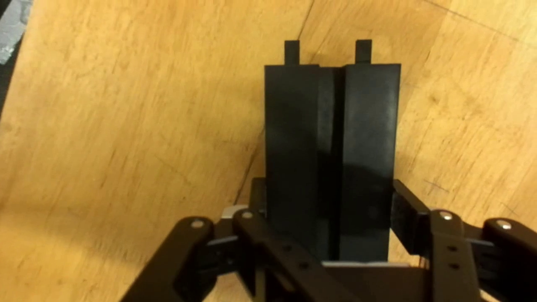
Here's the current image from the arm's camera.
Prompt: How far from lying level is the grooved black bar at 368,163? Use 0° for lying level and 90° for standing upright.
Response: 5 degrees.

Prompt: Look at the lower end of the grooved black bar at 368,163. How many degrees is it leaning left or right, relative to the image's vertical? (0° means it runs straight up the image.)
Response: Left by 4 degrees.

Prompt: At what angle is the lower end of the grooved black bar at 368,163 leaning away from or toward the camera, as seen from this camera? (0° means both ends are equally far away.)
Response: Away from the camera by 15 degrees.

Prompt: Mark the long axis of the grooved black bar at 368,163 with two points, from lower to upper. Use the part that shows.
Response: 362,263 and 375,63

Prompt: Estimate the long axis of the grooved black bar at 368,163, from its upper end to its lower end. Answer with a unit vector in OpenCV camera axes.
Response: x=0.00, y=0.98, z=0.20

